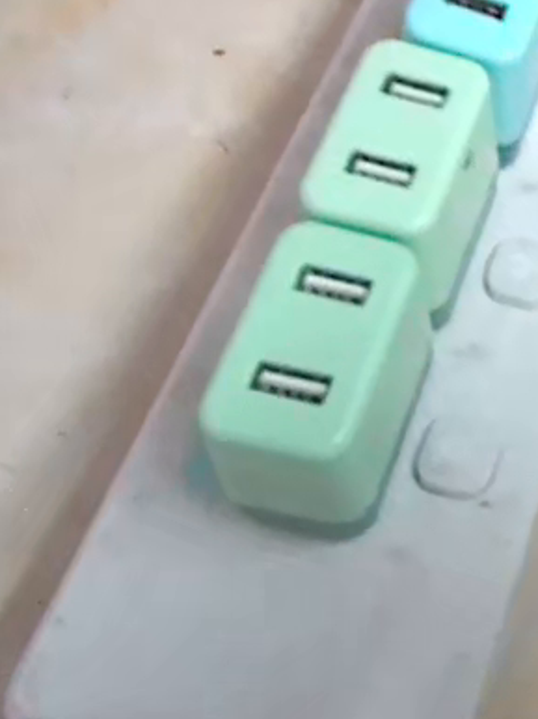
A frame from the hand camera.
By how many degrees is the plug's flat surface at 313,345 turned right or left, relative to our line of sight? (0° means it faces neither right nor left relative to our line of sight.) Left by 7°.
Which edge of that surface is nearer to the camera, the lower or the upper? Lower.
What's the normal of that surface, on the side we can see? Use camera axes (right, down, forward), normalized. (-0.14, -0.37, -0.92)
